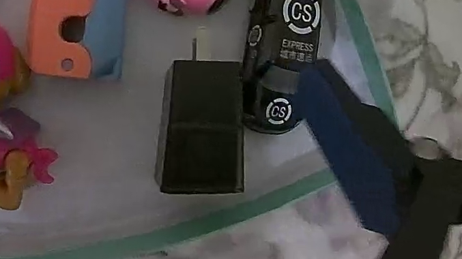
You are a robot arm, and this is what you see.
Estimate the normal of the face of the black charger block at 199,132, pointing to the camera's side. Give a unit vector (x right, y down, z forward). (0.18, 0.03, -0.98)
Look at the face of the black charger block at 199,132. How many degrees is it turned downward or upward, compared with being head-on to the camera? down by 2 degrees
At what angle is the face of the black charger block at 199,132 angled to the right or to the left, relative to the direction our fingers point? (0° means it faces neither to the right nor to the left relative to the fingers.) left by 4 degrees
